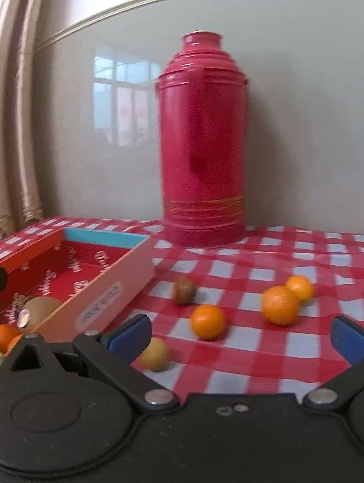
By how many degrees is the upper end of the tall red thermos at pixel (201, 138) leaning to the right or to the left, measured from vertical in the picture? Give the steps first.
Ends: upper (200, 30); lower (207, 248)
Result: 2° to the left.
